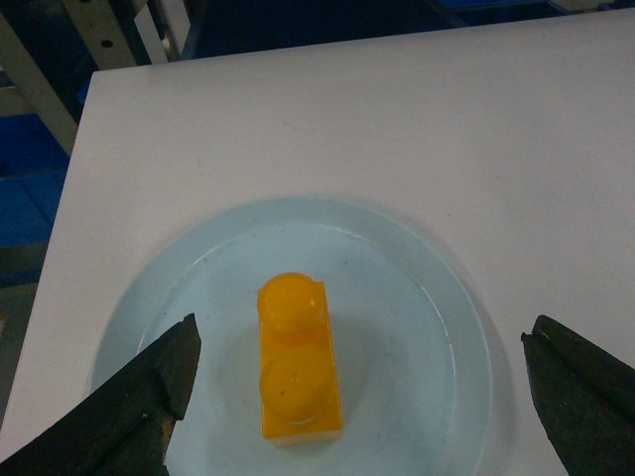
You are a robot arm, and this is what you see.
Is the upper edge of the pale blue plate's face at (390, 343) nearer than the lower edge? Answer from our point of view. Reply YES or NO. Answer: NO
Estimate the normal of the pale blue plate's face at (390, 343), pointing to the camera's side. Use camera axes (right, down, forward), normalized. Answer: (-0.04, -0.56, -0.82)
